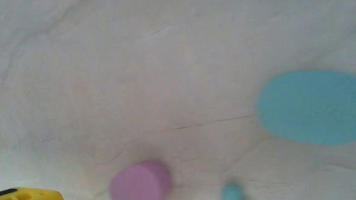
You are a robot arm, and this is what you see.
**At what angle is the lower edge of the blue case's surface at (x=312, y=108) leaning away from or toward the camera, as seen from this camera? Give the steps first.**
Normal (right, down, forward): [-0.44, 0.07, -0.90]
Result: Away by 6°.

